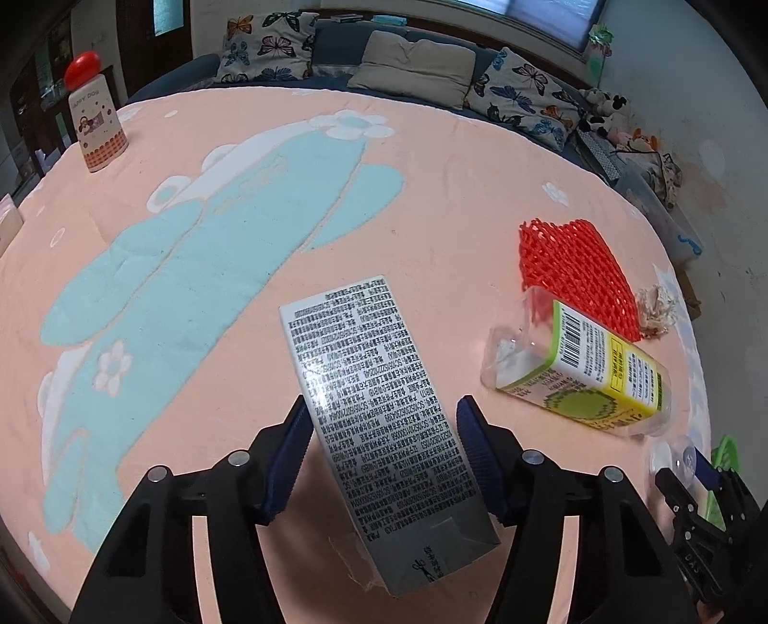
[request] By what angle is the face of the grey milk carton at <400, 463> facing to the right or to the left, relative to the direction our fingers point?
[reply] 6° right.
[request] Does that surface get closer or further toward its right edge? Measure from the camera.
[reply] Further.
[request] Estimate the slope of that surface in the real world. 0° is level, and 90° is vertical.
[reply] 3°.
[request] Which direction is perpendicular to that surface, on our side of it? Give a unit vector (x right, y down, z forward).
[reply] (0.09, -0.48, -0.87)
